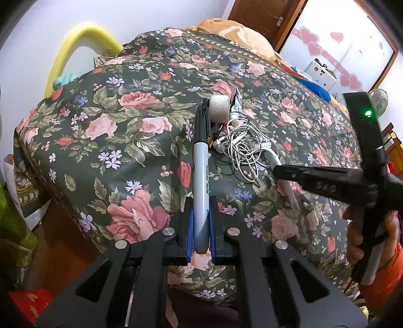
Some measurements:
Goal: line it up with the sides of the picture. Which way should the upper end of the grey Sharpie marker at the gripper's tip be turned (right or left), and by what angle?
turn it 1 deg left
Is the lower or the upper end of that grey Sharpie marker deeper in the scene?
upper
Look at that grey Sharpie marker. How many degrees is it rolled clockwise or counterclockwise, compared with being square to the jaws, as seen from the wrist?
1 deg clockwise
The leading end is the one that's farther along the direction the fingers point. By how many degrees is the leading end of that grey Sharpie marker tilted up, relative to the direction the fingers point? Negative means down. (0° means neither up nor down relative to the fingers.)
48
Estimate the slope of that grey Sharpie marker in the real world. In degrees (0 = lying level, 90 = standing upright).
3 deg
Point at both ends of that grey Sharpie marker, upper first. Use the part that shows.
(202, 98) and (200, 253)
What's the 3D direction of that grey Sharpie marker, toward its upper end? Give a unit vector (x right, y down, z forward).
(0.01, -0.90, 0.45)
